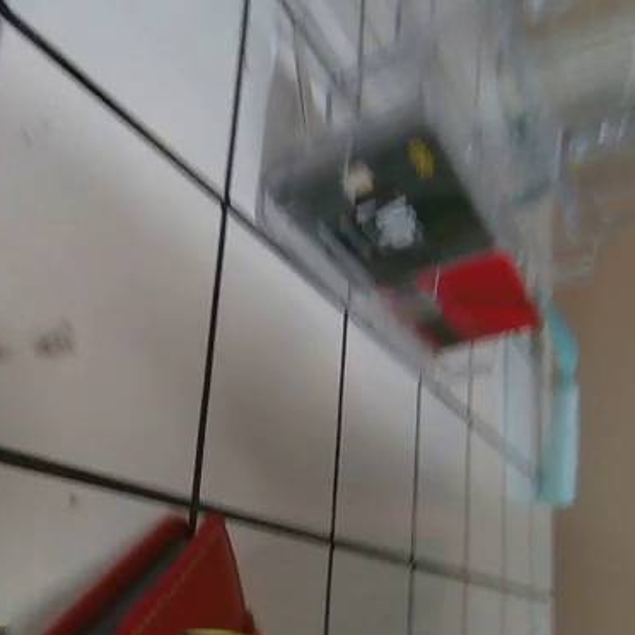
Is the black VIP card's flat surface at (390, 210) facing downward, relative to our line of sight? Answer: yes
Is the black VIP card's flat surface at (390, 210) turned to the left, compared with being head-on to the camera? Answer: no
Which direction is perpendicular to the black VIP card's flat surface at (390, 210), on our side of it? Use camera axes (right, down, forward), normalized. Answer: x=0.13, y=0.87, z=-0.47
